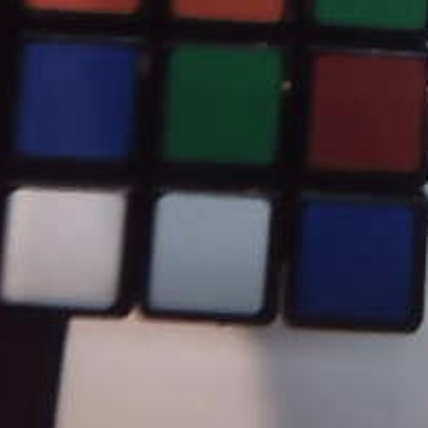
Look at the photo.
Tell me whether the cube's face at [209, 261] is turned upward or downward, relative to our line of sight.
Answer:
down
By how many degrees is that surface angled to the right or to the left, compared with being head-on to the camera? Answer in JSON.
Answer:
{"direction": "left", "degrees": 7}
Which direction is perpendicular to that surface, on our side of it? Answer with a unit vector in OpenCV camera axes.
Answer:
(-0.11, 0.29, -0.95)
